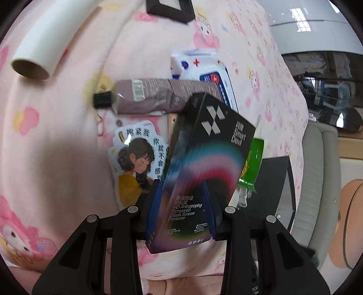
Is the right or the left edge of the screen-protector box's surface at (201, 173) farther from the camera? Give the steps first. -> Normal (right, down, forward): (0.50, 0.23, -0.84)
Result: the right edge
